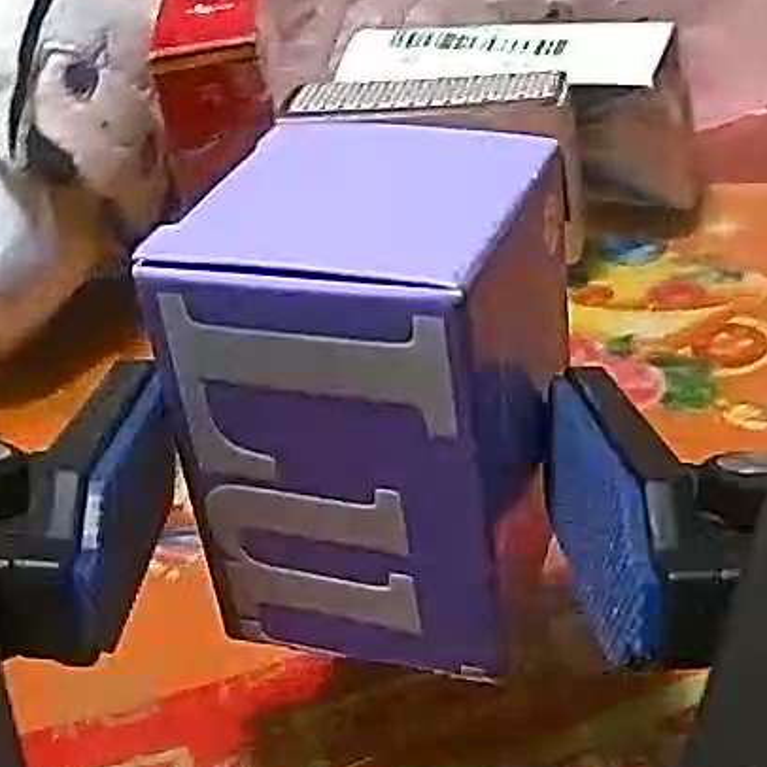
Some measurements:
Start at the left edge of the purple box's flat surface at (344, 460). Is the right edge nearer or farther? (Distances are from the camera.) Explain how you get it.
Normal (right, down, forward): x=-0.29, y=0.50, z=-0.82
Result: Nearer

